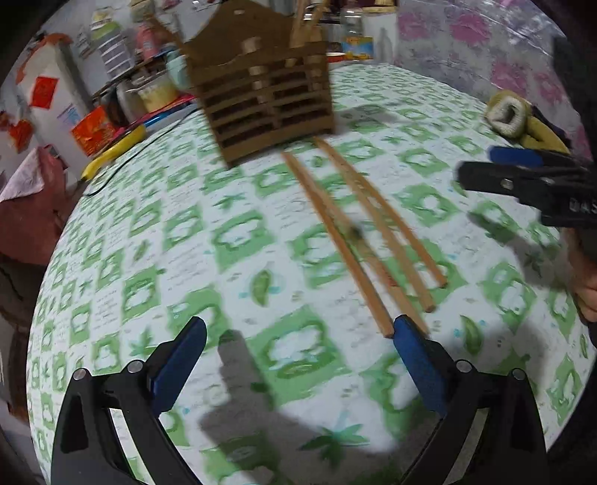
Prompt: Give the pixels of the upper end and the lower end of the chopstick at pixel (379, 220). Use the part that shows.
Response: (317, 135) and (430, 311)

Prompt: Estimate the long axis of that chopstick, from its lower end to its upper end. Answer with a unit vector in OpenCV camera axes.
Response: x=-0.24, y=-0.74, z=0.63

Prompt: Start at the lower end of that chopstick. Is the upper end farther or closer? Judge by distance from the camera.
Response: Farther.

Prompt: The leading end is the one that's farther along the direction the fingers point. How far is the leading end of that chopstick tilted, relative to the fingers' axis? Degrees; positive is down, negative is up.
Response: -37

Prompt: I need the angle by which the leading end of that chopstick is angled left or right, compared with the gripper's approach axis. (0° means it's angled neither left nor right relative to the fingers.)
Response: Left by 17 deg.

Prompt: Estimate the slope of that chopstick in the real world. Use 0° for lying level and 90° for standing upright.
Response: 1 deg.

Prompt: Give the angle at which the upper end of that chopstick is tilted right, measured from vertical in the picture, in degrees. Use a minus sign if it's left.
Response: -33

